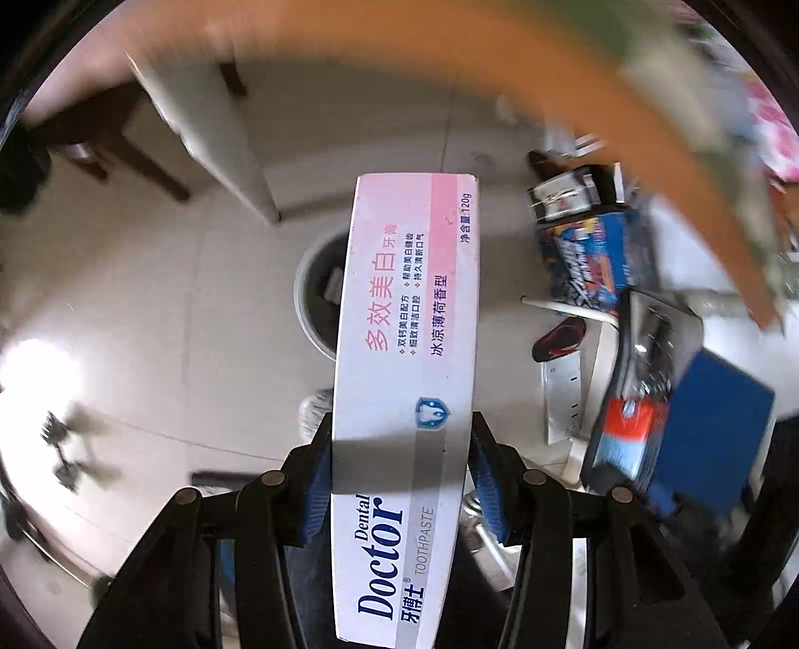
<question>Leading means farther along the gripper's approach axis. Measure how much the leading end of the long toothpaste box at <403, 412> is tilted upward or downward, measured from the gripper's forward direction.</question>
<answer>71 degrees up</answer>
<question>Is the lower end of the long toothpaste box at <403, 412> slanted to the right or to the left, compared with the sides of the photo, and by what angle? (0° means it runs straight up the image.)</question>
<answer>4 degrees left</answer>
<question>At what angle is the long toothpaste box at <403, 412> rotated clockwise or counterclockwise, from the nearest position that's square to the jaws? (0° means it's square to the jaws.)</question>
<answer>3 degrees CW</answer>
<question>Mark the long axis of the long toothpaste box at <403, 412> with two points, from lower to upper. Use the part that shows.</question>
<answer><387, 648> and <417, 170></answer>
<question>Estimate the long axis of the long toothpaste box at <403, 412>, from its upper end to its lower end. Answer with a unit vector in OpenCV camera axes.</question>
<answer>(-0.06, 0.99, -0.12)</answer>
